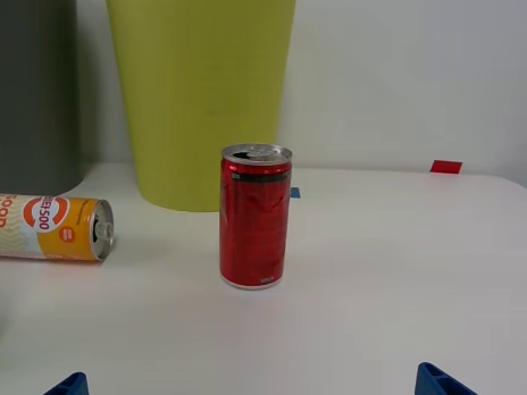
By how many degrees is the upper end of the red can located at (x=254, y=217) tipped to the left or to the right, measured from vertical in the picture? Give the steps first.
Ends: upper (x=258, y=144); lower (x=250, y=289)
Result: to the right by 3°
